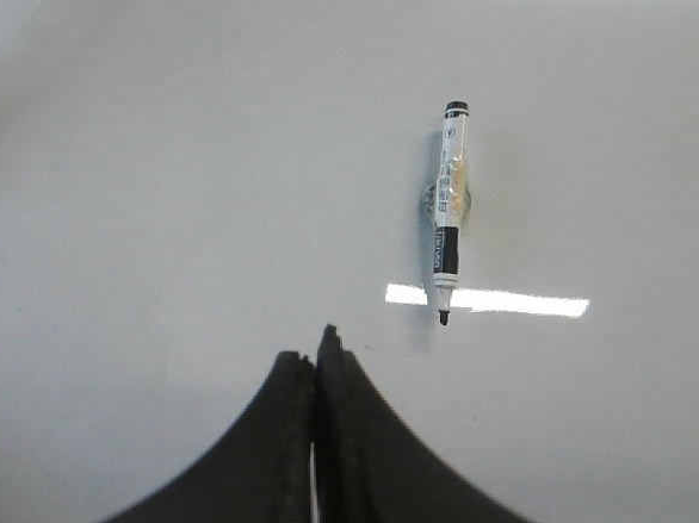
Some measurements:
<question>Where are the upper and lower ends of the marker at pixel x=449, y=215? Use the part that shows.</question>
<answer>x=457, y=101 and x=441, y=324</answer>
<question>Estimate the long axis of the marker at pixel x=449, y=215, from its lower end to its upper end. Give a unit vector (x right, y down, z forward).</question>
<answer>x=0.10, y=-0.98, z=0.19</answer>
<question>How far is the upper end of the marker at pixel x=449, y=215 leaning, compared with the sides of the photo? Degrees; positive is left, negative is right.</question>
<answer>-4</answer>
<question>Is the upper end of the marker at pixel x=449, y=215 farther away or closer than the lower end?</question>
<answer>farther away</answer>
